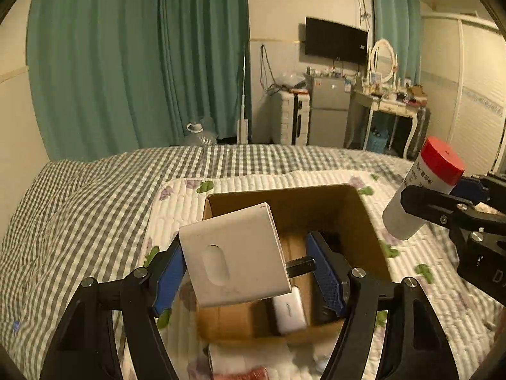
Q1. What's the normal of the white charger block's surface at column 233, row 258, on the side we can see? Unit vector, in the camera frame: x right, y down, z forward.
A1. [-0.16, -0.17, -0.97]

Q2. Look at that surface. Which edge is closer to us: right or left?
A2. the right edge

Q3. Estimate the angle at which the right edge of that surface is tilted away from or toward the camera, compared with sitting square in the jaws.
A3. 11° toward the camera

